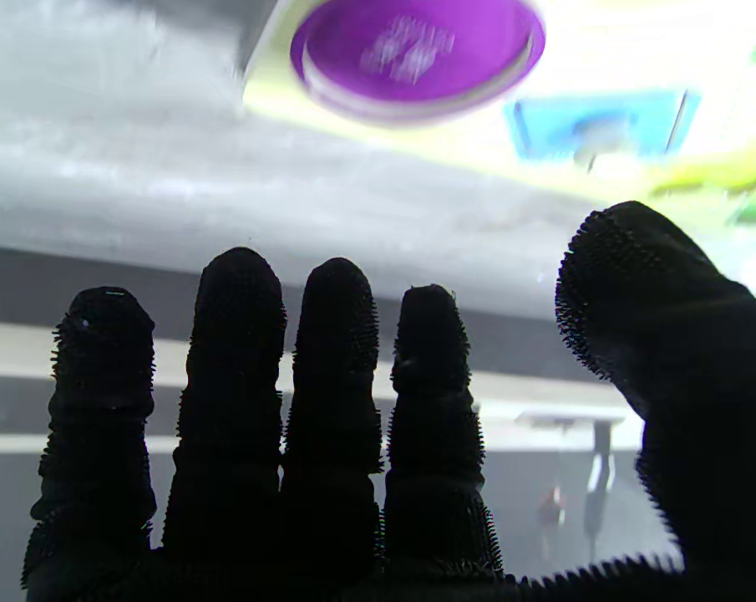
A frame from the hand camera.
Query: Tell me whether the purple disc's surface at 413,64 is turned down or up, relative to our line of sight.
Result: down
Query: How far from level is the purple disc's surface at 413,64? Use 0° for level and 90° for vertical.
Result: 1 degree
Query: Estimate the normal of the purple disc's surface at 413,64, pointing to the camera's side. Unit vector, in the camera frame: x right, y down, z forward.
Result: [-0.05, 0.99, -0.13]
